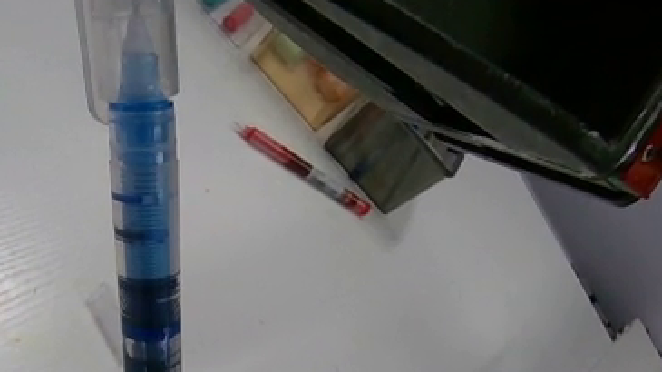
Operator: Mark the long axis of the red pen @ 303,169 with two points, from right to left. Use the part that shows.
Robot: 368,212 and 237,125
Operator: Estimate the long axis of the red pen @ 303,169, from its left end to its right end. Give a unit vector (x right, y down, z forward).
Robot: [0.75, 0.50, 0.44]
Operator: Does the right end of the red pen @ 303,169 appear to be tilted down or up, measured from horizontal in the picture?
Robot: Down
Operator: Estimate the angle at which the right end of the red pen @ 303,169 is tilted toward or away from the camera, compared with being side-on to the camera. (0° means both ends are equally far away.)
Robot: 24 degrees away from the camera
